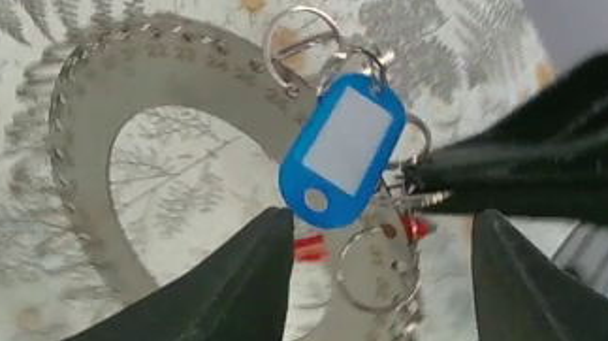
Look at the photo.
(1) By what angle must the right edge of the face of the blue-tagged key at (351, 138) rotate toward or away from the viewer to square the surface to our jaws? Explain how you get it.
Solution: Normal (right, down, forward): x=0.41, y=-0.45, z=-0.79
Line between the fingertips: x=0.99, y=0.01, z=-0.12
Result: turn it 30° toward the viewer
